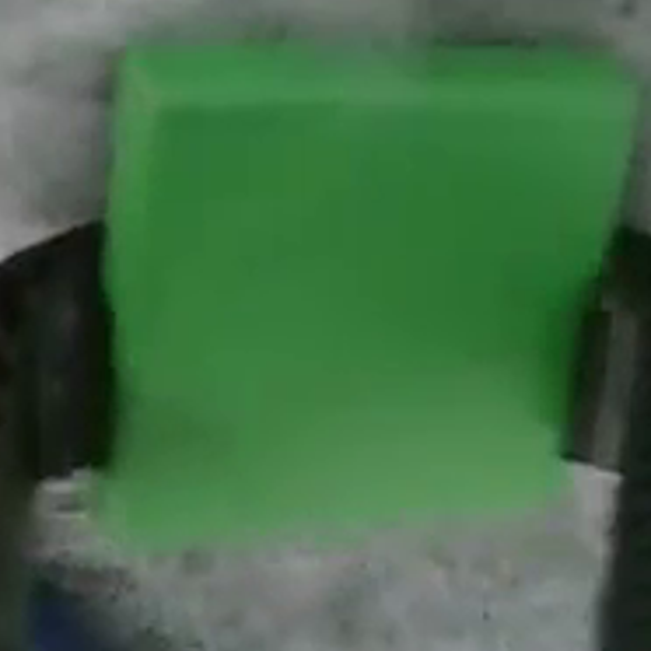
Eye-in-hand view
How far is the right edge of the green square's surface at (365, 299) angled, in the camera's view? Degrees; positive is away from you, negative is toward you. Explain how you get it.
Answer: Normal (right, down, forward): (0.18, 0.55, -0.82)
Result: 14
